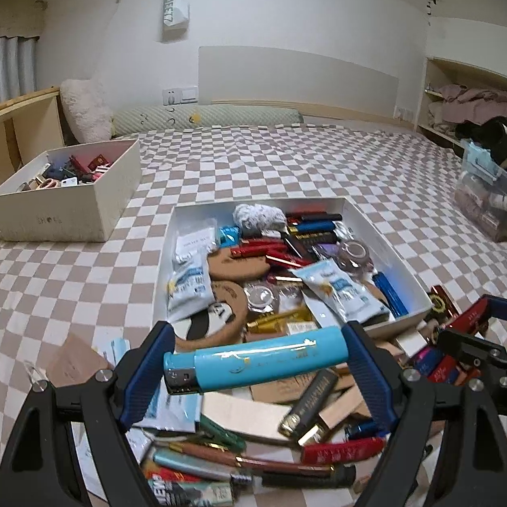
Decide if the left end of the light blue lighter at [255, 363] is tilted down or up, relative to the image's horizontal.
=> Down.
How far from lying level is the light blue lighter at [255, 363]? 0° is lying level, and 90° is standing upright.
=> 2 degrees.
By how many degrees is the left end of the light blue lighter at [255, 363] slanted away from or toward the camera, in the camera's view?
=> 5 degrees toward the camera.
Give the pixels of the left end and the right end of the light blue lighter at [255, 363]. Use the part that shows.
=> [164, 375] and [345, 340]
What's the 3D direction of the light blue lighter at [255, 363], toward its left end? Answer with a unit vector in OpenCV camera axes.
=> [-0.98, 0.14, -0.15]
